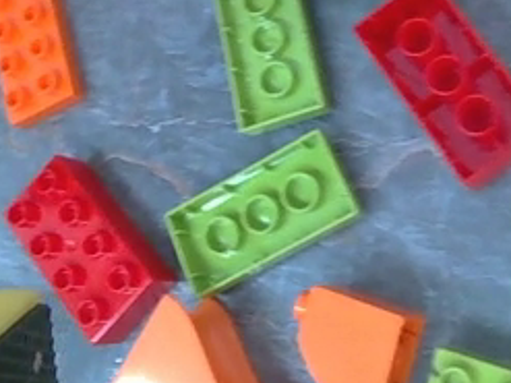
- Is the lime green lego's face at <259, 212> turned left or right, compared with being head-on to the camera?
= left
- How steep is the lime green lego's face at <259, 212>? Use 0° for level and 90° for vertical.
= 2°
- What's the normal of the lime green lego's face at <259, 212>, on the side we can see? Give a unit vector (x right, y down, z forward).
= [-0.41, -0.13, -0.90]
